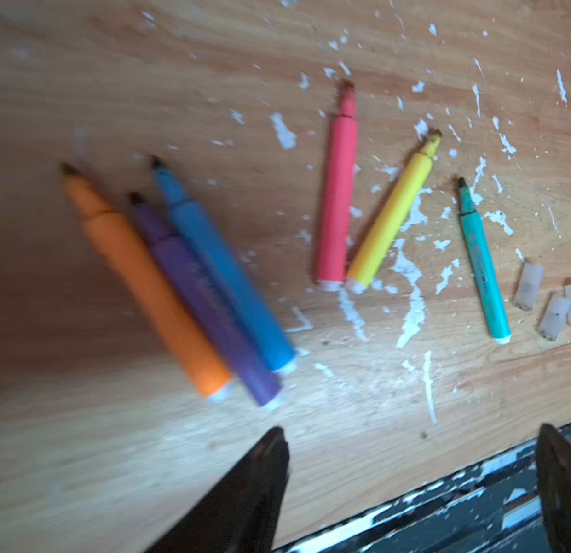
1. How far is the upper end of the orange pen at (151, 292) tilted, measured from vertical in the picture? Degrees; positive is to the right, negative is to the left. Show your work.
Ends: upper (63, 164); lower (222, 395)
Result: -35
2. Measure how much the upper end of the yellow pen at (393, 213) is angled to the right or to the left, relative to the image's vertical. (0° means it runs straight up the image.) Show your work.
Ends: upper (439, 131); lower (351, 291)
Result: to the right by 29 degrees
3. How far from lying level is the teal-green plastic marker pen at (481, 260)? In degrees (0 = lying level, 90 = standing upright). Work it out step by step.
Ends: upper (459, 178); lower (503, 344)
Axis, lower to upper (right, down, forward): x=-0.33, y=-0.94, z=-0.03
Up: x=0.07, y=0.02, z=-1.00
Result: 1 degree
